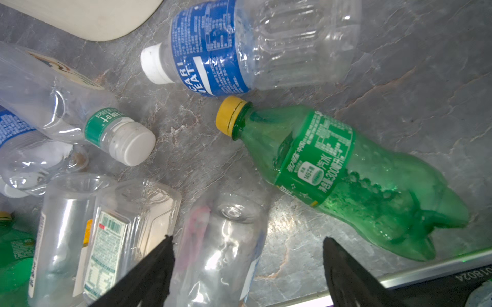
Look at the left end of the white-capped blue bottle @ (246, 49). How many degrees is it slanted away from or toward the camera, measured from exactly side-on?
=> Away by 14 degrees.
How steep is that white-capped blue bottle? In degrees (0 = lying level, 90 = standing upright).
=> 2 degrees.
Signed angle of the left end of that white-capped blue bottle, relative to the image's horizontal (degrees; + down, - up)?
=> 5
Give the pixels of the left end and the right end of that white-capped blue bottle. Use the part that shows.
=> (139, 59) and (358, 38)
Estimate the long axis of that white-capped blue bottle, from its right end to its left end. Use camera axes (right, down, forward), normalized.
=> x=-0.98, y=-0.02, z=0.20
